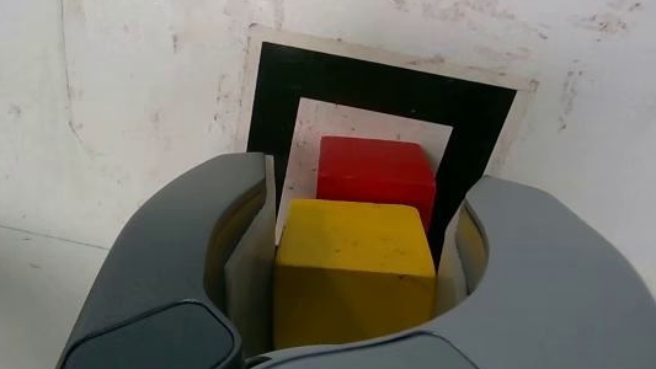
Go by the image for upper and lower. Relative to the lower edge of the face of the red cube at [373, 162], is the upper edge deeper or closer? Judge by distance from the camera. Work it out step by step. Normal (right, down, forward): x=0.10, y=-0.89, z=-0.44
Result: deeper
